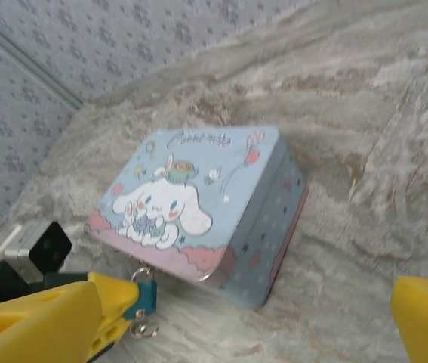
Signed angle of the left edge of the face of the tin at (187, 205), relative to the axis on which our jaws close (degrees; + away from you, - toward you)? 28
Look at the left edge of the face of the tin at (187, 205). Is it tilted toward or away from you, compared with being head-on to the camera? away
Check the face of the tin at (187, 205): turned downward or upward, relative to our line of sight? up
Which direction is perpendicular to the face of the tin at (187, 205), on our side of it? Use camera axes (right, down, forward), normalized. [-0.54, -0.55, -0.64]
